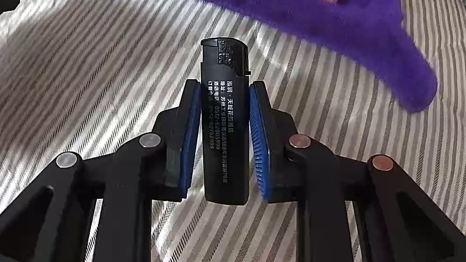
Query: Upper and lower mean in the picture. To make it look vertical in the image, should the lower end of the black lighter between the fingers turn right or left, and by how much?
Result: turn it left by 1 degree
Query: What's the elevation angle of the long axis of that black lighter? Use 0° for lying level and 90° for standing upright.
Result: 20 degrees
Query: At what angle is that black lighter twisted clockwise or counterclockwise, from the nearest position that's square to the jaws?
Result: counterclockwise by 1 degree
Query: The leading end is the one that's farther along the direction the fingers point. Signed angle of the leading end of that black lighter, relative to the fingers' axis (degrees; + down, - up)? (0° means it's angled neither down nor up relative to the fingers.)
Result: -57
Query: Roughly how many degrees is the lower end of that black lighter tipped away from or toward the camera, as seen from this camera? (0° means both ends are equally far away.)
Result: away by 3 degrees
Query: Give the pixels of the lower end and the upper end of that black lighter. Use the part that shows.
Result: [227, 205] and [224, 37]
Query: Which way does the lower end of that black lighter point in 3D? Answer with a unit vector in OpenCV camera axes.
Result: (0.02, 1.00, 0.09)
